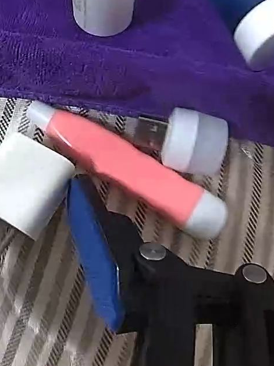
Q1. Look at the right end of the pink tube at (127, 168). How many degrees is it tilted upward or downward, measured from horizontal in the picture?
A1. Down by 32°.

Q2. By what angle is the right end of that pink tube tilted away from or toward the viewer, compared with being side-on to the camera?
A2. Toward by 3°.

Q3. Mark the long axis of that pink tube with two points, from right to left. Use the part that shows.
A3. (222, 229) and (30, 107)

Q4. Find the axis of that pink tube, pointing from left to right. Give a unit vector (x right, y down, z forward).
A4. [0.84, 0.54, 0.00]

